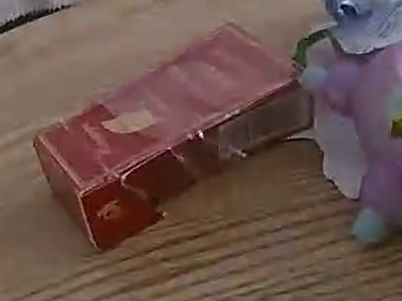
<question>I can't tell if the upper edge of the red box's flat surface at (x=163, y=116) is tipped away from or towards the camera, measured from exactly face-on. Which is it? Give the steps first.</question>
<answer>Normal (right, down, forward): x=-0.26, y=-0.78, z=-0.58
Result: away from the camera</answer>
